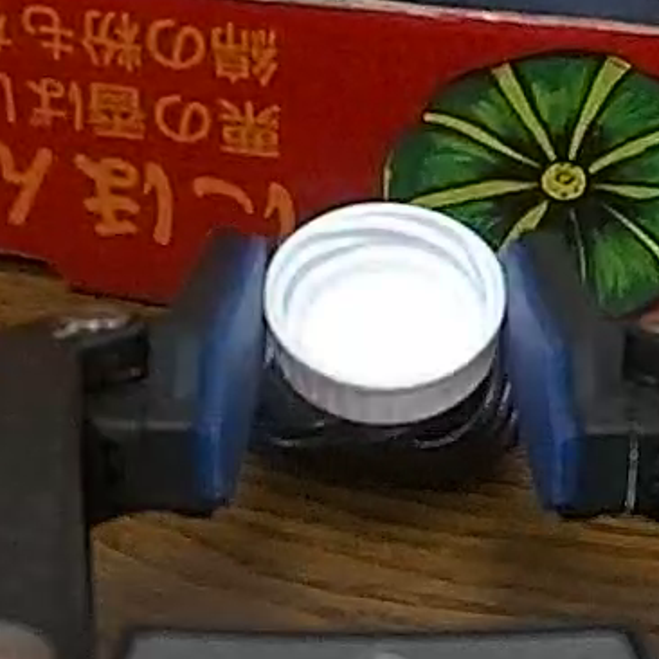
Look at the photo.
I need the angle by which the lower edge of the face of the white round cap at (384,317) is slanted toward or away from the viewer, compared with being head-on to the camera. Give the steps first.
Normal (right, down, forward): (-0.02, -0.58, -0.82)
Result: 36 degrees toward the viewer
